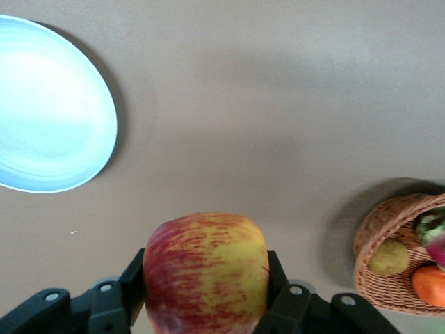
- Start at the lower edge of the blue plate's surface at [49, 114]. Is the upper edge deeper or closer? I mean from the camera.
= closer
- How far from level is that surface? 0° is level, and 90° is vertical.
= 1 degree
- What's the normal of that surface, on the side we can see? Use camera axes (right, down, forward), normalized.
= (0.10, 0.40, -0.91)
